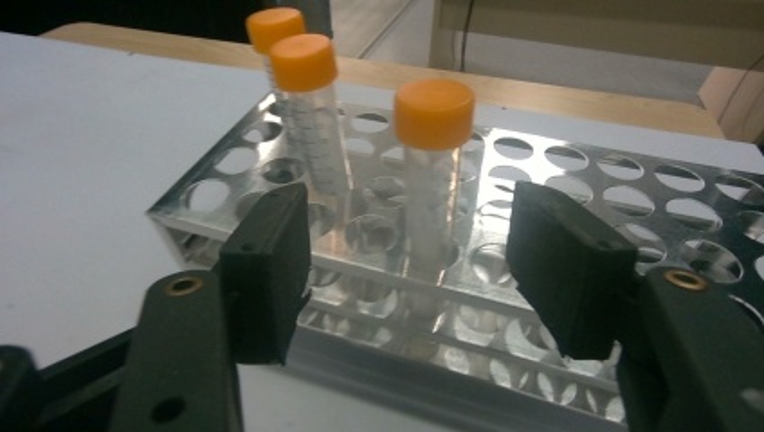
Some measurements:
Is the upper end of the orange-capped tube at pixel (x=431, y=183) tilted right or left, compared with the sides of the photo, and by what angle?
1° right
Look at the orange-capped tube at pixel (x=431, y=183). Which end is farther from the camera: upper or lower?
lower
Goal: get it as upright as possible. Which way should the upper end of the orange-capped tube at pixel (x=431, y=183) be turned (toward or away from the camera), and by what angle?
turn it 1° away from the camera
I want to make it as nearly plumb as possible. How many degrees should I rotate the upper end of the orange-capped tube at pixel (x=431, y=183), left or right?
turn it 4° right
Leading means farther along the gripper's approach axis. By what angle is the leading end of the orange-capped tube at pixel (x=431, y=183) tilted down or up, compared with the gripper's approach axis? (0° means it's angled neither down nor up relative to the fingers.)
63° down
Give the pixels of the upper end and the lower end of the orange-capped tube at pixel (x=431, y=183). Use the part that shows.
(x=434, y=80) and (x=429, y=282)
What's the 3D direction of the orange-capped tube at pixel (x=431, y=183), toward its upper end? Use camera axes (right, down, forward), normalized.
[-0.07, -0.70, -0.71]
